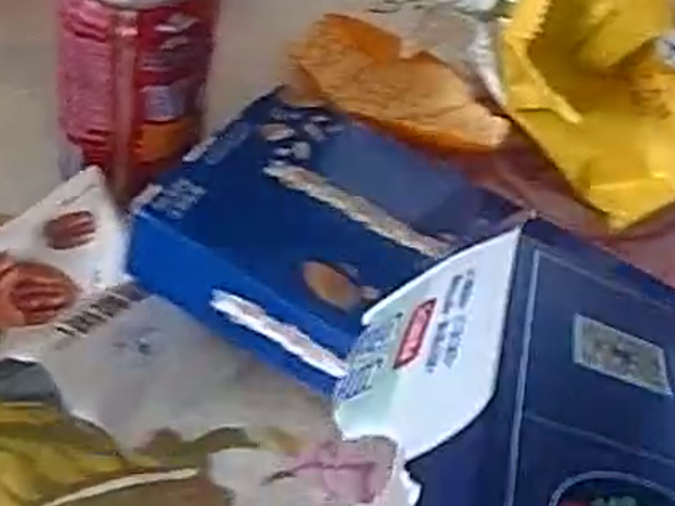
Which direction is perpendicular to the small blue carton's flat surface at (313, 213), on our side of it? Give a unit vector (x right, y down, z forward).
[0.17, -0.64, -0.75]
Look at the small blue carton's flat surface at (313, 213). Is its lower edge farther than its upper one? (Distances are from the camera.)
no
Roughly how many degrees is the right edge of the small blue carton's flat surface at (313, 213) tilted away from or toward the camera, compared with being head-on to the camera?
12° away from the camera
